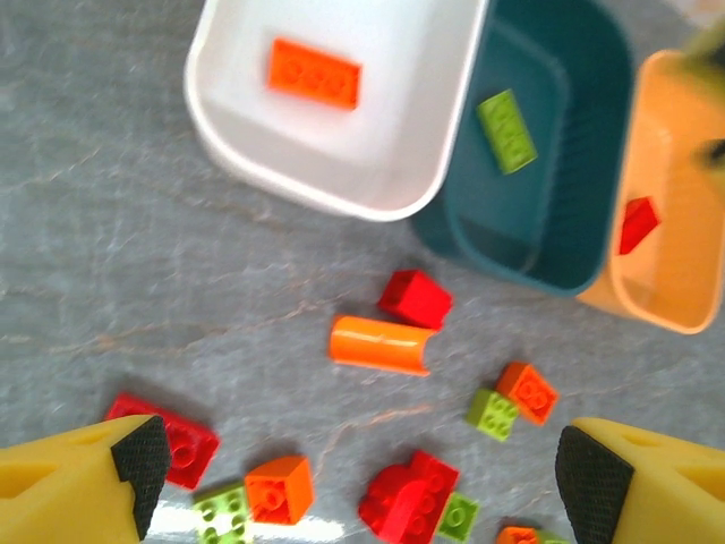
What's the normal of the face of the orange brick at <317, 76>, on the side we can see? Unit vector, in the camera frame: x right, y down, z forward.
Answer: [0.44, 0.05, -0.90]
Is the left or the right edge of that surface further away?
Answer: The right edge
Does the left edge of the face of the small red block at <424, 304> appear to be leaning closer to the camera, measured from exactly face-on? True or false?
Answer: True
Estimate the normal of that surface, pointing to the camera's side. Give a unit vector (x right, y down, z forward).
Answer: [0.43, -0.03, -0.90]
